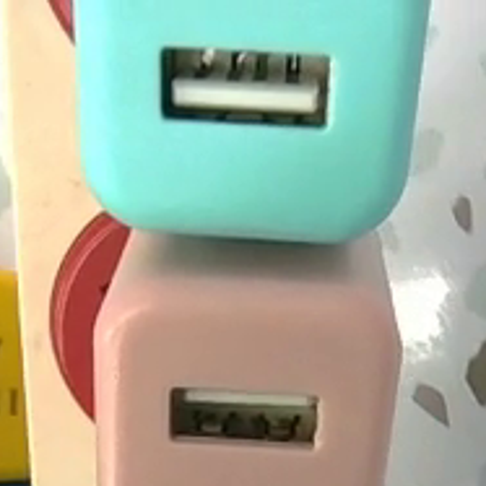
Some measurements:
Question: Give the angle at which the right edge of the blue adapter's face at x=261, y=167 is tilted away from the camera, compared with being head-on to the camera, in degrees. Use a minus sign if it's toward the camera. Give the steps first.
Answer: Normal (right, down, forward): (-0.07, 0.23, -0.97)
Result: -3

